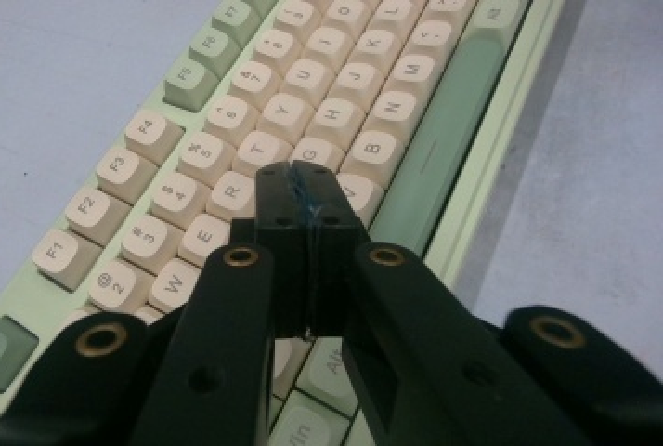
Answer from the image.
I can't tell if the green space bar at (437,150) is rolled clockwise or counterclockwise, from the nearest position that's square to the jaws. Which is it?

Clockwise.

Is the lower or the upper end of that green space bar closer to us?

The lower end.

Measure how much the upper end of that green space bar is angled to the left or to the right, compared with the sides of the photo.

24° to the right.

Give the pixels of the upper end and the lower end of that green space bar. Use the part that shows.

(487,37) and (393,248)

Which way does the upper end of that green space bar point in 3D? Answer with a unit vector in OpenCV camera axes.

(0.42, -0.83, 0.36)

